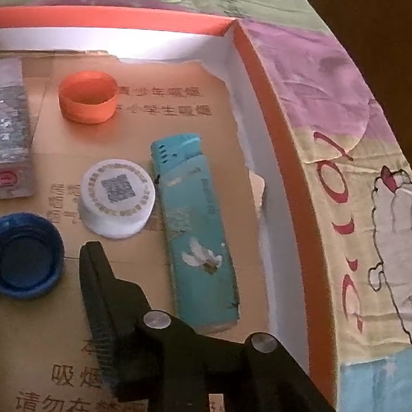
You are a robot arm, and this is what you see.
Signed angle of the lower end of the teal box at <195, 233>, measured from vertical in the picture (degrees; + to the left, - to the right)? -12
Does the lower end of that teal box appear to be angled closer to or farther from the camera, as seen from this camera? Closer.
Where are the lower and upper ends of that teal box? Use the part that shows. <211, 332> and <171, 135>
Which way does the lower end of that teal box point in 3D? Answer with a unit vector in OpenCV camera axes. (0.24, 0.87, -0.42)
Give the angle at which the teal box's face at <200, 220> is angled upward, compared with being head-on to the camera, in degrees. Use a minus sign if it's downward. 25
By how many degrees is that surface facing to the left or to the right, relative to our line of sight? 7° right.
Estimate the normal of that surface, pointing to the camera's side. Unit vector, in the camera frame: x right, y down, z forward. (0.12, -0.46, -0.88)
